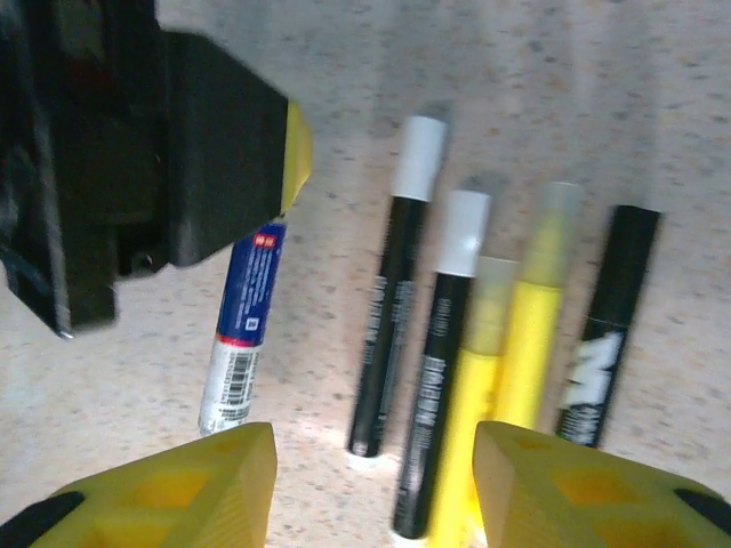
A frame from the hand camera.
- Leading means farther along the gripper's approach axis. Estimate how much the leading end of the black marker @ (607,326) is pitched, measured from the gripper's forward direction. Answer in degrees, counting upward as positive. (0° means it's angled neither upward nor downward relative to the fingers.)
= 69
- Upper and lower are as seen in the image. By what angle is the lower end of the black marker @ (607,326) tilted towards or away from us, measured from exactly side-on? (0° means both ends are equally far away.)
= Away by 4°.
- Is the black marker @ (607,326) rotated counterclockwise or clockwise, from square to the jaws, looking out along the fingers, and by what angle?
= CW by 14°.
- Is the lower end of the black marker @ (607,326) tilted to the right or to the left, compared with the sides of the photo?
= Left.
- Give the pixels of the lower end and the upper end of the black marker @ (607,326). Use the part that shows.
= (575,442) and (639,207)
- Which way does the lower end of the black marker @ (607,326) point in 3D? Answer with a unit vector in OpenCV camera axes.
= (-0.22, 0.97, 0.07)
